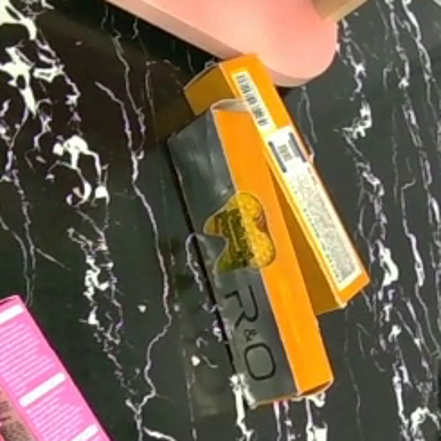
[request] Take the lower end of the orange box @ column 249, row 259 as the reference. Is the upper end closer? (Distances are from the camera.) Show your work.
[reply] Ends: upper column 203, row 108; lower column 292, row 400
Axis, lower to upper (right, down, forward): (-0.28, -0.93, 0.22)
Result: no
